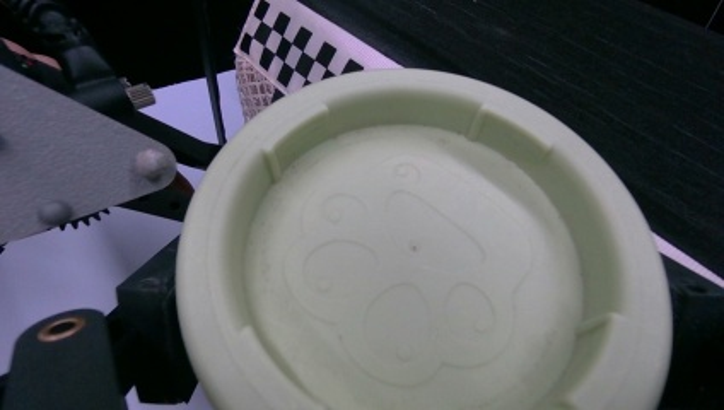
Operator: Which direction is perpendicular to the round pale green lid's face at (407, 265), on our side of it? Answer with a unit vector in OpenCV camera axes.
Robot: (0.03, -0.47, -0.88)
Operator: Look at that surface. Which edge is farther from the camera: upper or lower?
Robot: Upper.
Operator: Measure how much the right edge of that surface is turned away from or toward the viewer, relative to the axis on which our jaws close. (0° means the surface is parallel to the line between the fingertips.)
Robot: 1° away.
